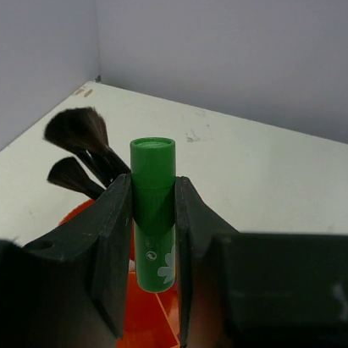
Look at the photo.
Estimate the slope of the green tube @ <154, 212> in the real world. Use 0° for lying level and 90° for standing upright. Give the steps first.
Ends: upper <151, 138>; lower <157, 292>
Axis, lower to upper (right, down, forward): x=-0.02, y=-0.95, z=-0.31
Up: x=0.08, y=-0.73, z=-0.68
Result: 65°
